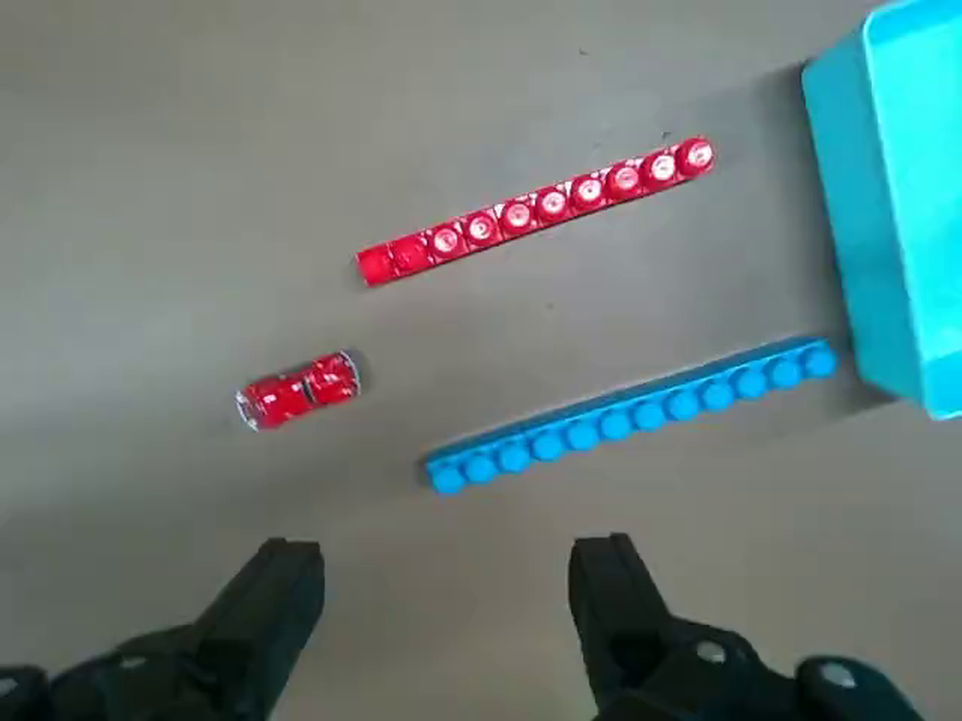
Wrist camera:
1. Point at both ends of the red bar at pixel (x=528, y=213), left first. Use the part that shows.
(x=359, y=272) and (x=713, y=150)
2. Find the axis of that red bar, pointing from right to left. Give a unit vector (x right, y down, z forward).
(-0.95, 0.33, 0.03)
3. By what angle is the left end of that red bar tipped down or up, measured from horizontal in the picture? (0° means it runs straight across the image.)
19° down
